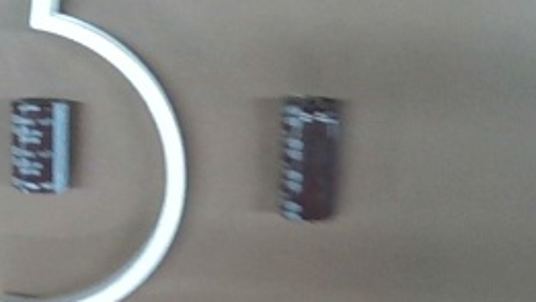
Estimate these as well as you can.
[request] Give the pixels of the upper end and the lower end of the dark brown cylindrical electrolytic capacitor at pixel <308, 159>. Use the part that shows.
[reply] <310, 97> and <305, 221>
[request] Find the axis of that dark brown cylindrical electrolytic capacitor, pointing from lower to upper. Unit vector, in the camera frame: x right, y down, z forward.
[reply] [0.02, -0.99, -0.12]
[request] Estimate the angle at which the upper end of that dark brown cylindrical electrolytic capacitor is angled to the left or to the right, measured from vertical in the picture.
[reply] Right by 2 degrees
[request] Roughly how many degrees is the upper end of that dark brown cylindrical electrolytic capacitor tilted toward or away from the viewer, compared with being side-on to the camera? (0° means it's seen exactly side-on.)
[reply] Toward by 7 degrees
